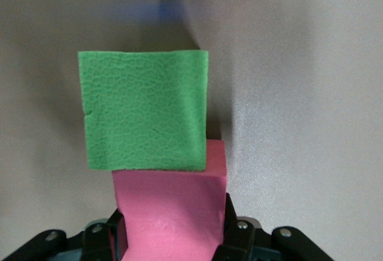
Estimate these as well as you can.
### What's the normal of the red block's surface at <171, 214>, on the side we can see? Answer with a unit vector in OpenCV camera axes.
x=-0.08, y=0.30, z=-0.95

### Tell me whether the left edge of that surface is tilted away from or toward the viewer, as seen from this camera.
away

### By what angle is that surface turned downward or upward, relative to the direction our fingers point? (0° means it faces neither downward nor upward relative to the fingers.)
8° down

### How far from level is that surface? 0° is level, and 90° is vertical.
4°

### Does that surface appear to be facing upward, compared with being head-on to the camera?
no

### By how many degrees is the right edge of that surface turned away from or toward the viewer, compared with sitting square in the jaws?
5° toward

